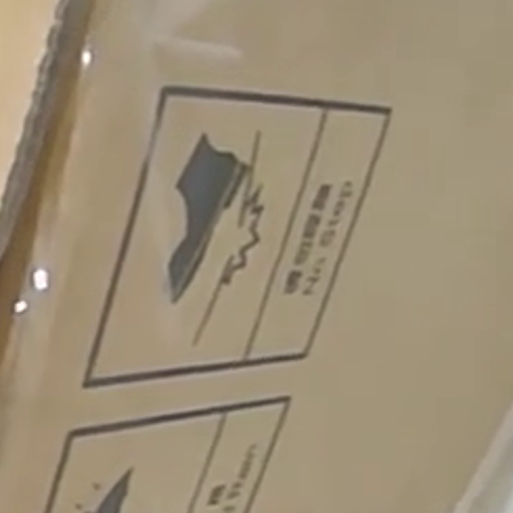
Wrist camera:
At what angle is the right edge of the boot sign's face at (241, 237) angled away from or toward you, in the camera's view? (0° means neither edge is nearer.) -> away by 60°
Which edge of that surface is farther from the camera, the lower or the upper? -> lower
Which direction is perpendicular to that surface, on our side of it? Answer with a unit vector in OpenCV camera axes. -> (0.84, 0.27, -0.47)
